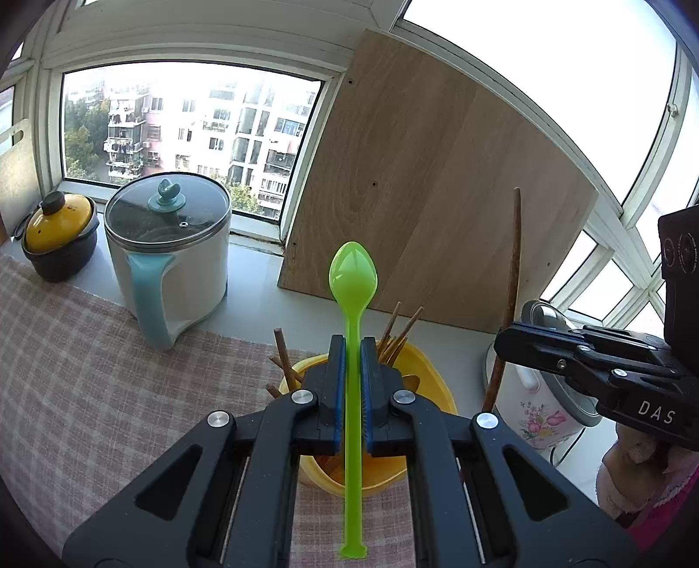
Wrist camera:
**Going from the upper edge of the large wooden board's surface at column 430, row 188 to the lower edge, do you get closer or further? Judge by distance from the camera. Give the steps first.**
Normal (right, down, forward): [0.08, 0.58, -0.81]
Result: Further.

